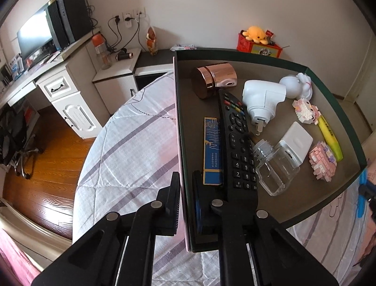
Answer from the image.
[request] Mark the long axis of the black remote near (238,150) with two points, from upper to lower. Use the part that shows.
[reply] (226,87) and (243,212)
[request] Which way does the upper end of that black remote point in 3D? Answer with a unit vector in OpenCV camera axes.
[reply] (0.04, -0.86, 0.51)
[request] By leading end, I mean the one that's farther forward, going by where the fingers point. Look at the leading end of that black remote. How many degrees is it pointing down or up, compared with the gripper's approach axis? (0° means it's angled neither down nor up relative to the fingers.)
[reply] 43 degrees up
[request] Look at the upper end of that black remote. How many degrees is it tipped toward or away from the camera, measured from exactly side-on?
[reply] 32 degrees away
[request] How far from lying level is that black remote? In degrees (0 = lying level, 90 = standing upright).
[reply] 1 degree
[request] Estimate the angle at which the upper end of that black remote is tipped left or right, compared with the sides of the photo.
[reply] 8 degrees left
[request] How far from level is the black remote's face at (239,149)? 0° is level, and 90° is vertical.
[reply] 22 degrees
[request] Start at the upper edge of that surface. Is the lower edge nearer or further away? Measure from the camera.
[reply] nearer
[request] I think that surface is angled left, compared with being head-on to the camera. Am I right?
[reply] no
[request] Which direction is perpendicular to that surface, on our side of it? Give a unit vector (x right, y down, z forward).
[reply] (0.38, -0.45, -0.81)
